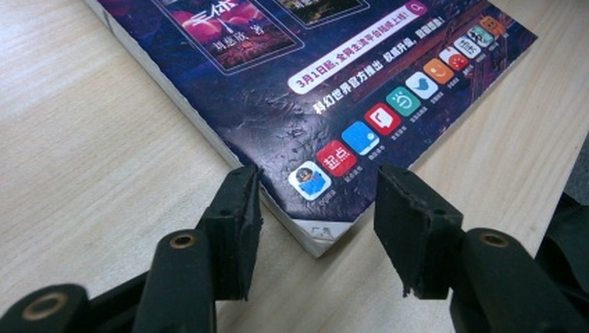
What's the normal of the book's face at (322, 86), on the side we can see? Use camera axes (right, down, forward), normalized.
x=0.14, y=-0.41, z=-0.90

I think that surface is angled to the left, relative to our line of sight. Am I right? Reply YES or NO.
NO

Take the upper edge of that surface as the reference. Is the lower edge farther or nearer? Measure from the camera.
Nearer

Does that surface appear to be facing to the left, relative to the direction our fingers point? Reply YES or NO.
NO

